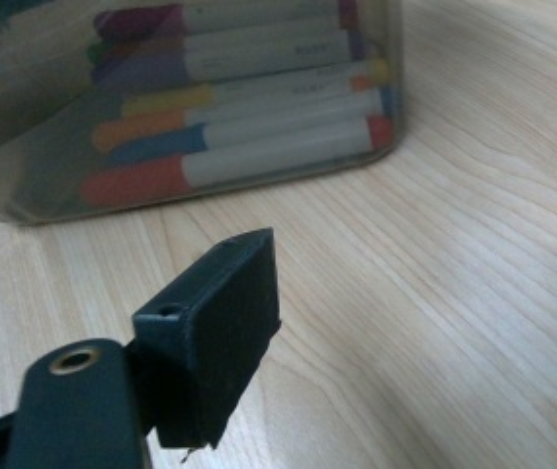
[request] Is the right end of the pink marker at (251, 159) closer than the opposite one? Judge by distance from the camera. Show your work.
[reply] Ends: right (392, 128); left (82, 197)
Axis, left to right (right, down, forward): (0.94, -0.22, -0.26)
Result: yes
